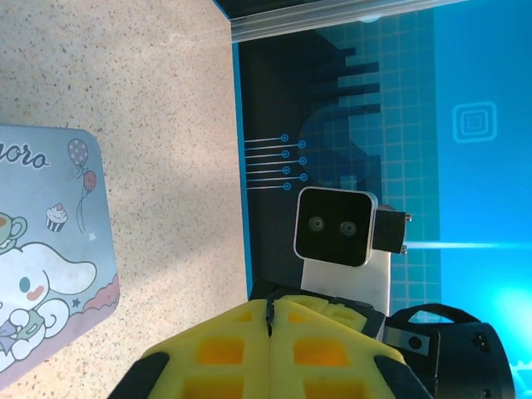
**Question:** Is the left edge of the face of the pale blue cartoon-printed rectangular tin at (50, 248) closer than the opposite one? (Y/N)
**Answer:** Y

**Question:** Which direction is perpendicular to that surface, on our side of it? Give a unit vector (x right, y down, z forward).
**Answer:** (0.96, -0.03, -0.27)

